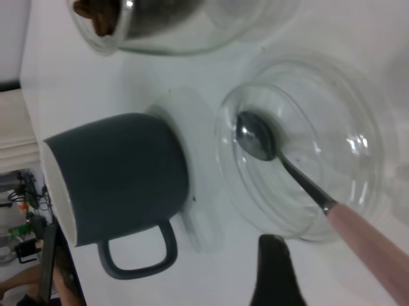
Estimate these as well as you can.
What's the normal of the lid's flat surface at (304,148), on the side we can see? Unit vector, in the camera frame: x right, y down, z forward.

[-0.81, 0.25, -0.53]

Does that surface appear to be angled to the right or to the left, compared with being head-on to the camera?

To the left.

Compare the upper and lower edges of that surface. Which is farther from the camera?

The lower edge.

